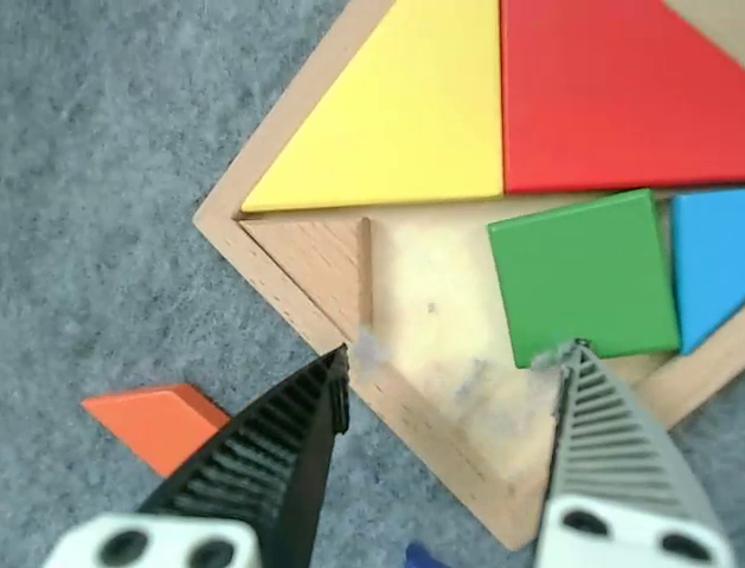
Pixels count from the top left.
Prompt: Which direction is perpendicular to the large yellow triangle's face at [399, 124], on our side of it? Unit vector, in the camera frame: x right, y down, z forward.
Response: (-0.31, 0.09, -0.95)

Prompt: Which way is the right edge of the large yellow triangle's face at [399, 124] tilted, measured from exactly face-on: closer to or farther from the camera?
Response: closer

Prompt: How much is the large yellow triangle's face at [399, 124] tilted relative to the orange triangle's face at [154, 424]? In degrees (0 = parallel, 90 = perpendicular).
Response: 1 deg

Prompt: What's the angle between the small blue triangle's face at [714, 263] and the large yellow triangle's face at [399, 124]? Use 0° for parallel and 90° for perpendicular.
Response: 1 deg

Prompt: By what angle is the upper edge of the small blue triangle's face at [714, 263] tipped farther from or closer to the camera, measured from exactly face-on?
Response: closer by 5 deg

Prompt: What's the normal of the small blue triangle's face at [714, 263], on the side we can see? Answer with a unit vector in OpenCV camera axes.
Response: (-0.30, 0.11, -0.95)

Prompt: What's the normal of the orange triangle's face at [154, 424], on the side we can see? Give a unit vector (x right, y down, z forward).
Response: (-0.32, 0.10, -0.94)

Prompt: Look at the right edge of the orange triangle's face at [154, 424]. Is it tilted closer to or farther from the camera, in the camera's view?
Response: closer

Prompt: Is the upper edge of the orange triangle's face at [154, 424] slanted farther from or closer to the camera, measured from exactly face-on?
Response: closer

